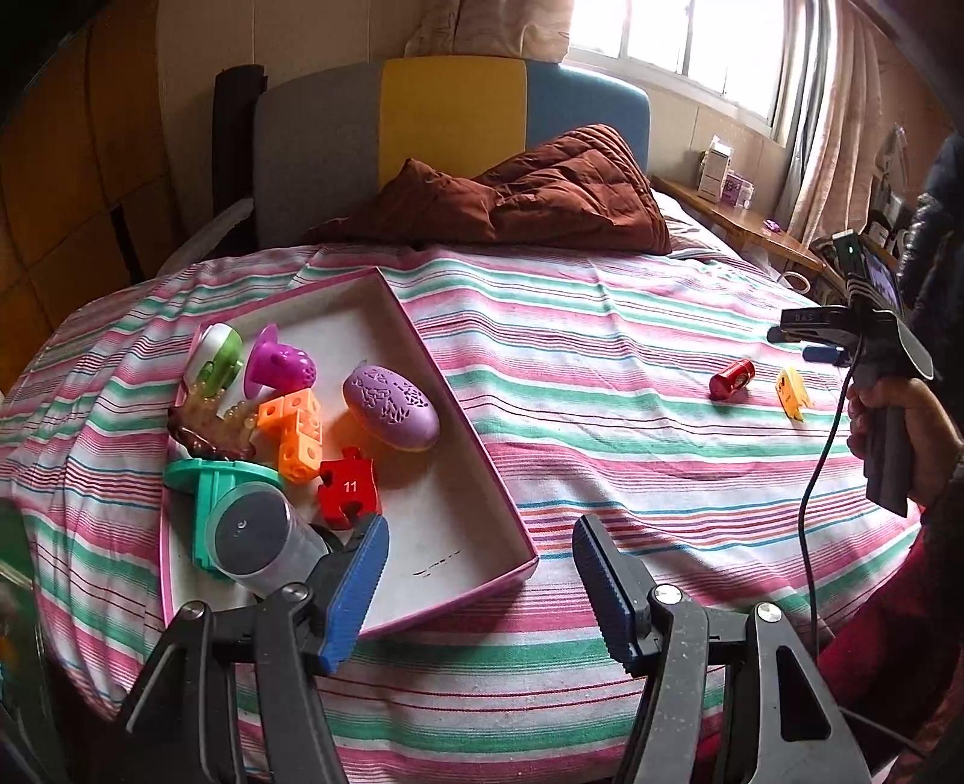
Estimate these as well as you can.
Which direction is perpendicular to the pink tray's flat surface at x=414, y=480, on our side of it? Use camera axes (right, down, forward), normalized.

x=0.02, y=-0.70, z=-0.72

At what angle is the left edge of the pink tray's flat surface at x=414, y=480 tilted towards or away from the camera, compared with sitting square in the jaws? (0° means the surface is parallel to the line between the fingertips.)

0°

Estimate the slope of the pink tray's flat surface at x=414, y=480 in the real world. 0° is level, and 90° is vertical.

3°

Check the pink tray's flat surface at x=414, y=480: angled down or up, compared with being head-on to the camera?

up

